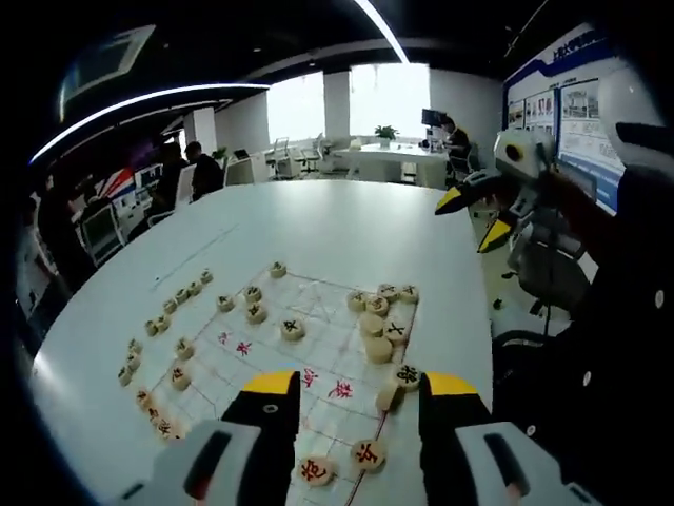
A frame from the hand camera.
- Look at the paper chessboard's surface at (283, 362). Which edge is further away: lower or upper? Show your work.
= Normal (right, down, forward): [-0.08, -0.85, -0.52]
Result: the upper edge
